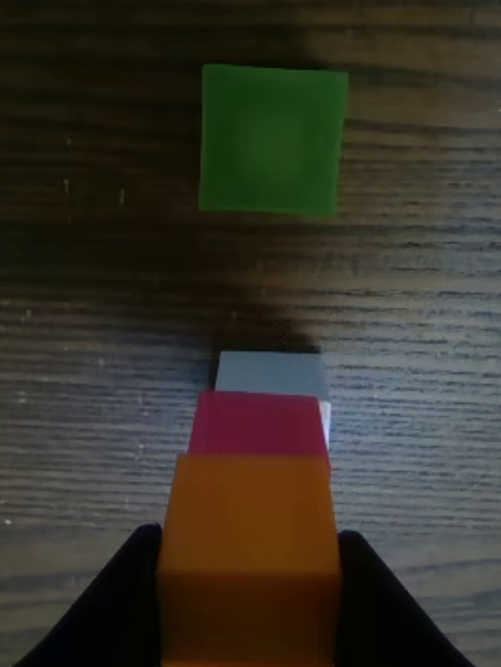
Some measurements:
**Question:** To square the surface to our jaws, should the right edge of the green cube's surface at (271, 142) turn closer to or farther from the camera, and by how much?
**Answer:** turn it closer to the camera by 3°

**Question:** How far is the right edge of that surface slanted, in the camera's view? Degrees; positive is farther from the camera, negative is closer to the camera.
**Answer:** 2

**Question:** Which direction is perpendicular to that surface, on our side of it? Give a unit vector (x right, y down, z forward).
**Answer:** (0.00, 0.34, -0.94)

